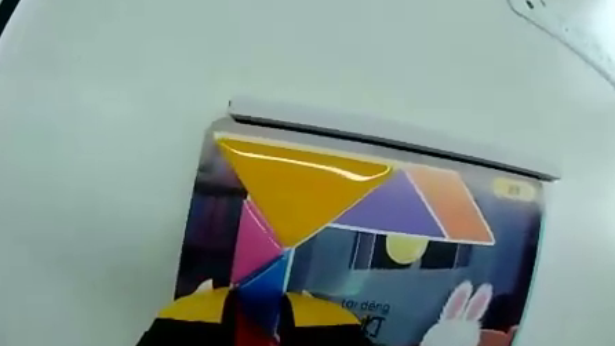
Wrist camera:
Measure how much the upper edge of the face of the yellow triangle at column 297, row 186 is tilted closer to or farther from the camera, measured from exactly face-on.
farther by 4°
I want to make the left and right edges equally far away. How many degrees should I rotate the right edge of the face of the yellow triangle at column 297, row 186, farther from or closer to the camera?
0°
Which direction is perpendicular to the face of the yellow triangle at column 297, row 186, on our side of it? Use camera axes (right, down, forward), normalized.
(0.03, -0.12, -0.99)
